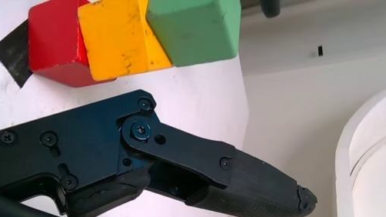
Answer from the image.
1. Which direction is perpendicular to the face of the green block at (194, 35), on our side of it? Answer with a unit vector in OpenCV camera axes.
x=-0.06, y=0.85, z=-0.52
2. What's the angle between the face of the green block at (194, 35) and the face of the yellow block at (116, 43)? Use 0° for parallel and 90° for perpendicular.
49°
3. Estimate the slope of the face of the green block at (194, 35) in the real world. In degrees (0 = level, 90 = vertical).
86°
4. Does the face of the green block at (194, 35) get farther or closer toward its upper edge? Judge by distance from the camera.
closer
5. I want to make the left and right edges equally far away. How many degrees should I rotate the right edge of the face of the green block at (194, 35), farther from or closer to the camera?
turn it 4° farther from the camera
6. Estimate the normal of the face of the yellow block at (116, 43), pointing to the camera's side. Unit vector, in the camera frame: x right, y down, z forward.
x=-0.31, y=0.17, z=-0.93
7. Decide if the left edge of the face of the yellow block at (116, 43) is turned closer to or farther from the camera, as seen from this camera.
farther
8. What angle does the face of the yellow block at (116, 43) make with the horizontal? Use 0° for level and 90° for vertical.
89°
